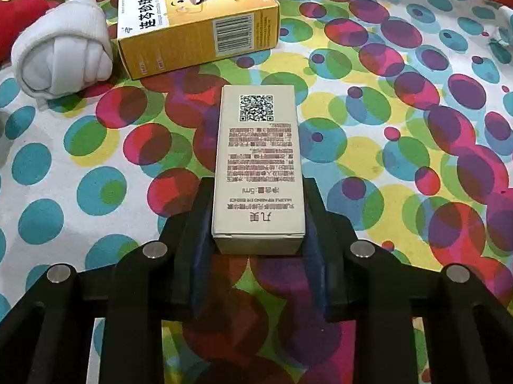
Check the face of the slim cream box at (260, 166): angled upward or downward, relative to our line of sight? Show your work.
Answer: Normal (right, down, forward): (0.01, -0.36, -0.93)
Result: Up.
